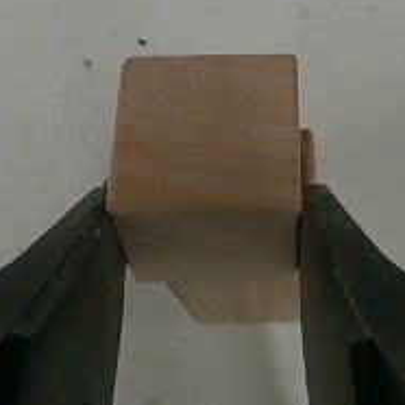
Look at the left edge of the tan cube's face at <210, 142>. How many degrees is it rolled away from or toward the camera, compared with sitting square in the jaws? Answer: 4 degrees away
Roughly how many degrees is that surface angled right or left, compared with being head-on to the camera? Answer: 7 degrees left
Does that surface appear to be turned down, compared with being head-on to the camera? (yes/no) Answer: No
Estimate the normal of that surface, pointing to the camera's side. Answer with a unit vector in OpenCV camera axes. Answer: x=-0.12, y=-0.39, z=-0.91
